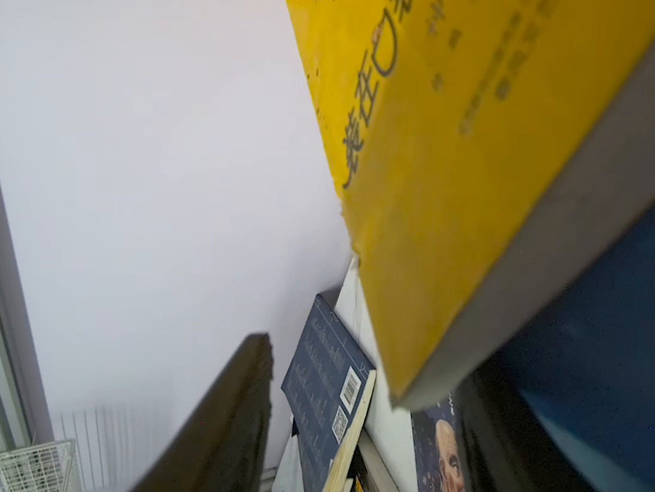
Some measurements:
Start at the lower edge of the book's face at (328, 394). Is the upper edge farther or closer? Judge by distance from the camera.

Farther

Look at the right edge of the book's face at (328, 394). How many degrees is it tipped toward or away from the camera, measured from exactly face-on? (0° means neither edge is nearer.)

61° toward

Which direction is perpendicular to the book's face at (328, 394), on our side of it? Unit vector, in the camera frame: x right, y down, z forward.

[-0.87, -0.25, -0.42]

